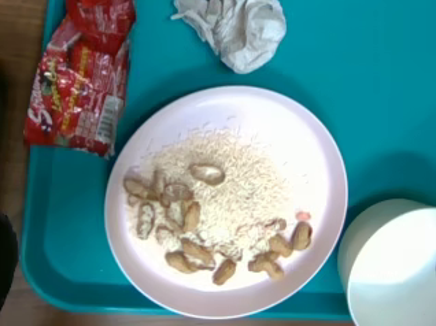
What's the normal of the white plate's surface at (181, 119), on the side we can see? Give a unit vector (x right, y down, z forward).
(0.16, 0.29, -0.94)
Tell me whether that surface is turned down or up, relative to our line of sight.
Down
